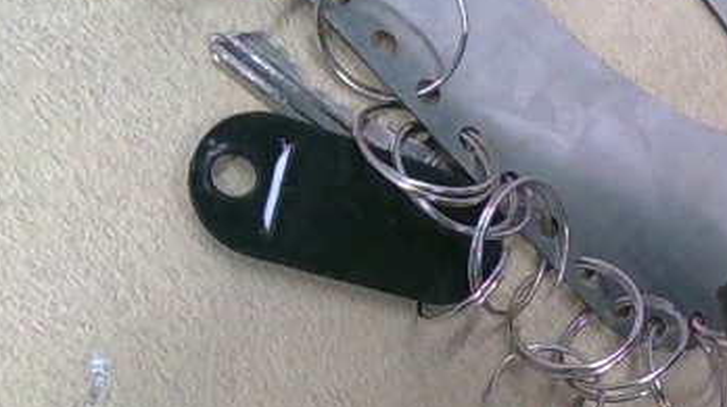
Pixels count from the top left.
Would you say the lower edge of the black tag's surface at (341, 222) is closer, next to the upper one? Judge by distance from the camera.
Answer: yes
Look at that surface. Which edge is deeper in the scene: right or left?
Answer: right
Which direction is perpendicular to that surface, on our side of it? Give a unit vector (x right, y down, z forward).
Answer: (0.31, -0.16, -0.94)
